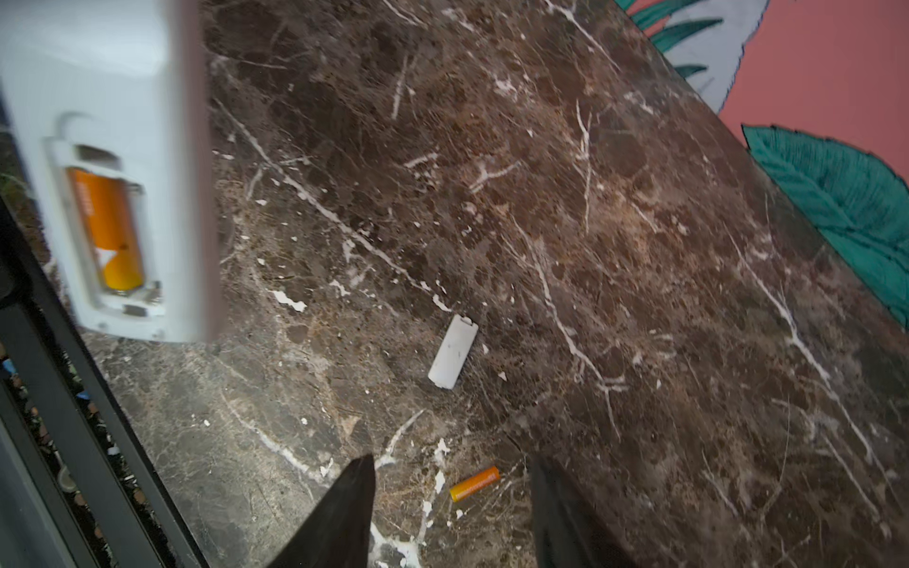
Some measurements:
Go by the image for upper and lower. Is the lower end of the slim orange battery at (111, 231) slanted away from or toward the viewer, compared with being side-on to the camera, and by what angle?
25° away from the viewer
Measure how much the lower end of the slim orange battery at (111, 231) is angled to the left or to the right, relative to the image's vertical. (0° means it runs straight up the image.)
16° to the right
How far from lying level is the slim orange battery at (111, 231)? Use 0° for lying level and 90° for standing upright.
47°
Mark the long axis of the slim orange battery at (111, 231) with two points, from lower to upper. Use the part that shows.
(128, 290) and (92, 168)
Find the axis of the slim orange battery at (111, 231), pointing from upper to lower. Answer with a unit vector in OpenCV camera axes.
x=-0.25, y=0.84, z=0.47
